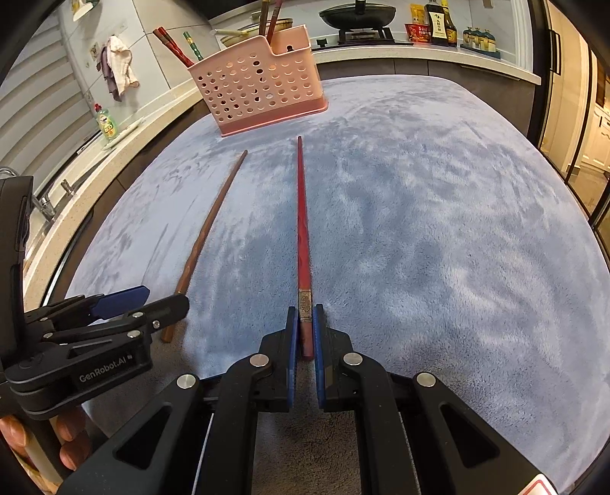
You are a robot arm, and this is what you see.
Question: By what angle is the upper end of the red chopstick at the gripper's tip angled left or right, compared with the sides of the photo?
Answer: Left by 2 deg.

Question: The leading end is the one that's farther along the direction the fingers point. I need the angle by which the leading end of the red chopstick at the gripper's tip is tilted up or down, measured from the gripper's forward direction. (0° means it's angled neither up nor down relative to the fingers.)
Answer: Up by 37 deg.

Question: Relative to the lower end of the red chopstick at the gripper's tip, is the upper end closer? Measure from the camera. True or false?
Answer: False.

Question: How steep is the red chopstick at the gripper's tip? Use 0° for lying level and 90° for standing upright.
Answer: 1 deg.

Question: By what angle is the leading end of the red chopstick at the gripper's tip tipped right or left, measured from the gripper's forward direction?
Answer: Left by 3 deg.

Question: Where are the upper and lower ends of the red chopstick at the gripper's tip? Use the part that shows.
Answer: x=299, y=136 and x=307, y=360

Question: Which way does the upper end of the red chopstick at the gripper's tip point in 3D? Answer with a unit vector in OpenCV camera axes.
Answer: [-0.03, -0.76, 0.65]

